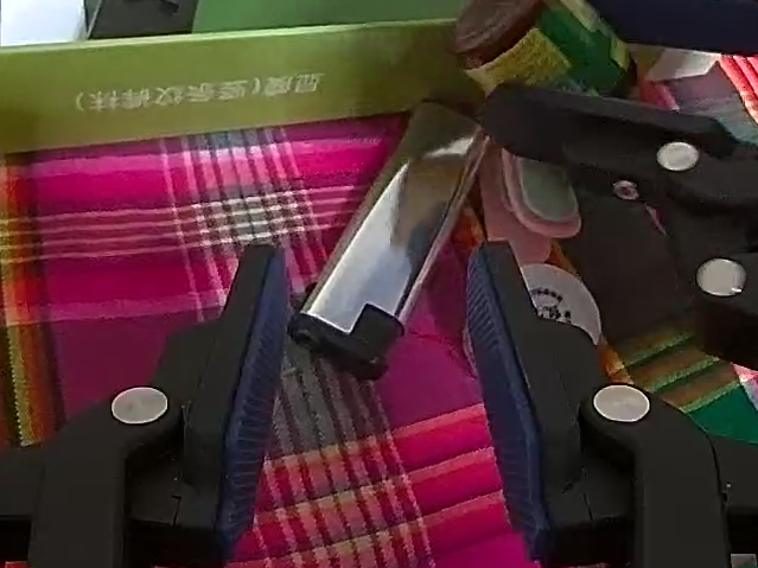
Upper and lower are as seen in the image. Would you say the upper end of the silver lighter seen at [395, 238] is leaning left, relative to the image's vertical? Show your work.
Ends: upper [459, 112]; lower [328, 362]
Result: no
